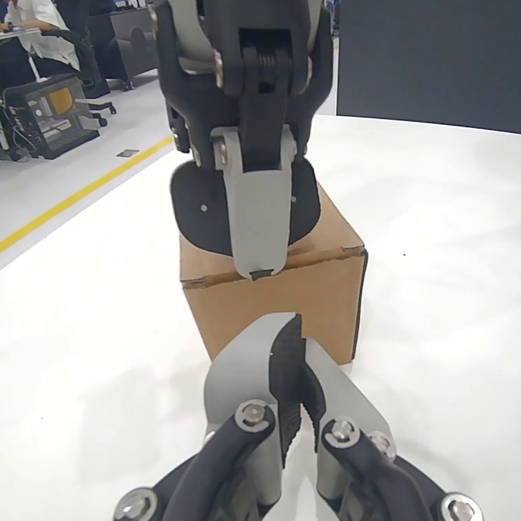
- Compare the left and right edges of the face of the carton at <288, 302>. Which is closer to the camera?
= left
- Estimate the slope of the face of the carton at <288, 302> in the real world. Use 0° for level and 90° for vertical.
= 86 degrees
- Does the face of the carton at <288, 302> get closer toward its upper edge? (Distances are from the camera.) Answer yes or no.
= yes
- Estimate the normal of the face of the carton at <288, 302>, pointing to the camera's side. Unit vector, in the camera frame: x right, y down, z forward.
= x=0.10, y=0.51, z=-0.86
